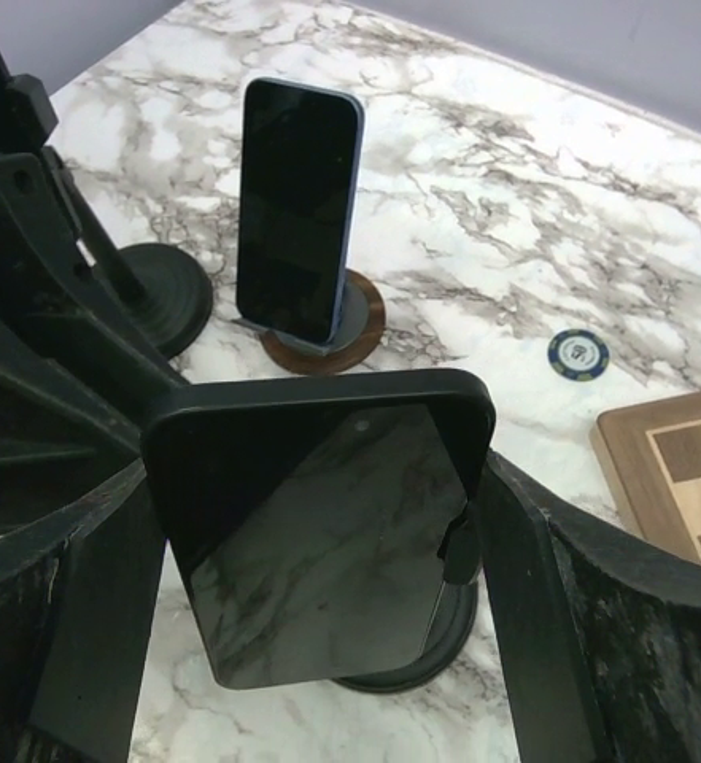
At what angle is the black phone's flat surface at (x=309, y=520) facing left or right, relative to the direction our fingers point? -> 6° right.
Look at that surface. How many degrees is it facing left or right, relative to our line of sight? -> 7° right.
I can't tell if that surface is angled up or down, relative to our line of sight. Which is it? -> Down.
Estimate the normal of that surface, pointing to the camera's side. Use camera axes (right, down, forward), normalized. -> (0.11, 0.68, -0.73)
